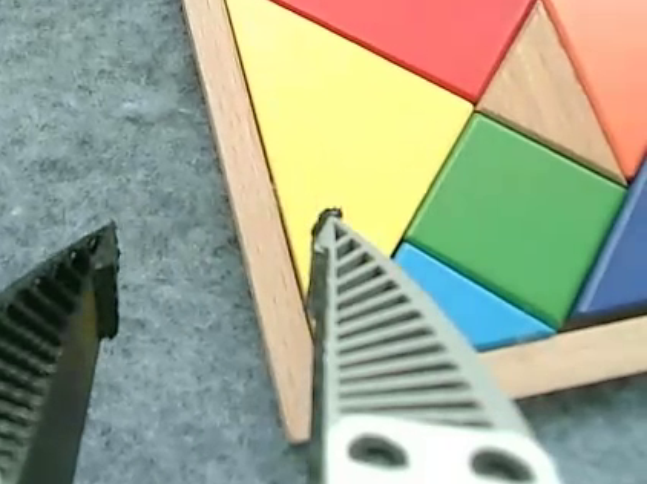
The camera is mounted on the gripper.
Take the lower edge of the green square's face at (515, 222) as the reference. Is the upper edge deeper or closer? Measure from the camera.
deeper
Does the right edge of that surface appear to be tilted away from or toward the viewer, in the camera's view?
away from the viewer
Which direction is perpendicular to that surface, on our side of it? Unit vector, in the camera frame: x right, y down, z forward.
(0.11, -0.22, -0.97)
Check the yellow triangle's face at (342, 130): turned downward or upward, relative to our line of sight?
upward
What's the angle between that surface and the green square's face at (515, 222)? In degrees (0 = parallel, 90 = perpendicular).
1°
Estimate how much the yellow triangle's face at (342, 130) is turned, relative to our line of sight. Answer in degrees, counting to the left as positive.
-7
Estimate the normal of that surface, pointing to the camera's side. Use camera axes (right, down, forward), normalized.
(0.09, -0.23, -0.97)
